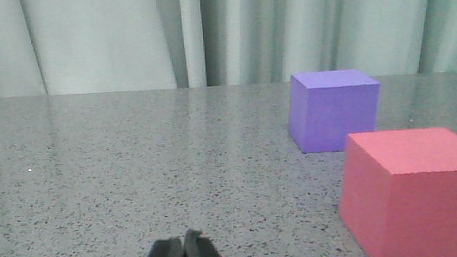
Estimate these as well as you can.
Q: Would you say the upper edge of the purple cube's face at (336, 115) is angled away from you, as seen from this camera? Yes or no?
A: No
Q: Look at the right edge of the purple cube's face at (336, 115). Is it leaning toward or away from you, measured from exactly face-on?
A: Away from me
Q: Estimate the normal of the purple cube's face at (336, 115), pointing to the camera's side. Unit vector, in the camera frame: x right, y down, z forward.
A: (0.09, 0.34, -0.94)
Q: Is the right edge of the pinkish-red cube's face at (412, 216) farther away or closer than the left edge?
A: Farther away
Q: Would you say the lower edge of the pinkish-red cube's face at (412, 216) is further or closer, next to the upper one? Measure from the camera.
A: Further
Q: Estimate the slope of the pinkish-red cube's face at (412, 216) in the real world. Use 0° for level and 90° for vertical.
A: 89 deg
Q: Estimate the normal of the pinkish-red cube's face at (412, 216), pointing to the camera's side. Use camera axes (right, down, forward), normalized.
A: (0.07, 0.32, -0.94)
